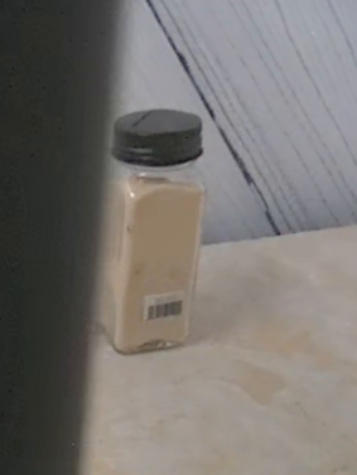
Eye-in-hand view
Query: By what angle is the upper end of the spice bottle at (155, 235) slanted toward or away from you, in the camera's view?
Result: toward me by 18°
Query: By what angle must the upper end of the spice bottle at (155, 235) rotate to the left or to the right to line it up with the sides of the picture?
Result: turn it to the left by 5°
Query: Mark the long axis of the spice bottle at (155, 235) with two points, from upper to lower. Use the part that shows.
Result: (165, 110) and (145, 354)
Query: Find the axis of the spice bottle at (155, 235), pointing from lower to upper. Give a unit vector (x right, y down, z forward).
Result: (0.07, -0.95, -0.30)
